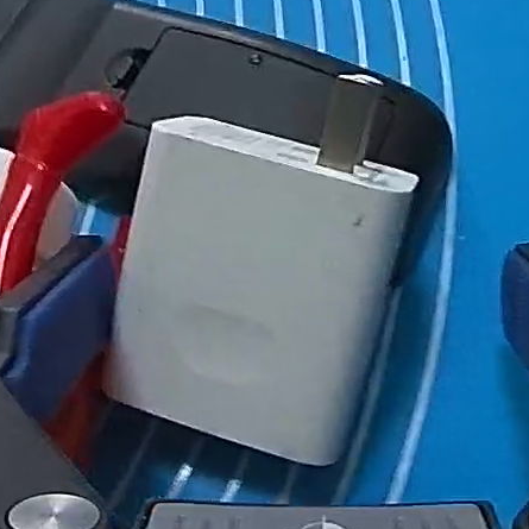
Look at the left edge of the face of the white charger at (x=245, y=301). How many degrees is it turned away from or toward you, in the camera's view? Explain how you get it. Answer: Normal (right, down, forward): x=-0.21, y=0.13, z=-0.97
Result: Away by 13 degrees.
